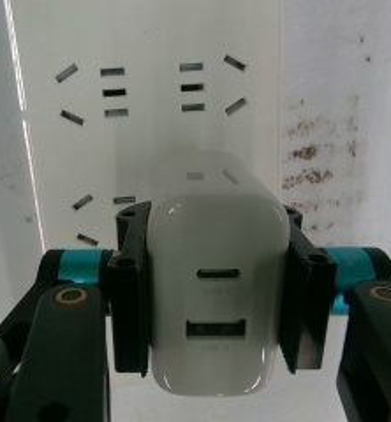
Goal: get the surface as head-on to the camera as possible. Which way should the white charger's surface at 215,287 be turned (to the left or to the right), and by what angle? Turn it left by 8 deg
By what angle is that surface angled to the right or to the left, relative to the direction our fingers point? 0 deg
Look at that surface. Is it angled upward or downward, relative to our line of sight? Down
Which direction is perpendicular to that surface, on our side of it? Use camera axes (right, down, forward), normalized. [0.09, 0.28, -0.96]
